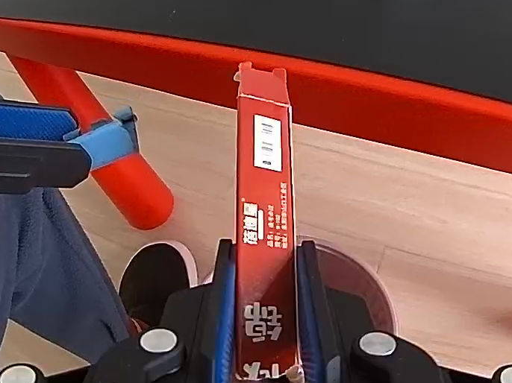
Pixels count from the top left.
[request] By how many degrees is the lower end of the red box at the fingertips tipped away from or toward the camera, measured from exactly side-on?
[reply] toward the camera by 24 degrees
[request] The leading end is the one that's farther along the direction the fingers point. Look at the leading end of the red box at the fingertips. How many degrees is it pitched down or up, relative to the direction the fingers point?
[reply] up by 44 degrees
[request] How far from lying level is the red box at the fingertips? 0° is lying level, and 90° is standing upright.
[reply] 1 degree
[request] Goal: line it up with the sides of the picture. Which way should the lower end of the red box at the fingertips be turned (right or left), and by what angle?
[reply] turn it right by 1 degree
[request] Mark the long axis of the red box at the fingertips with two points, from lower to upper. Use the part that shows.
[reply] [263, 380] and [267, 63]
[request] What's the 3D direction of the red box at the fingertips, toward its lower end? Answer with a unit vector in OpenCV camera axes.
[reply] [-0.02, 0.90, -0.43]
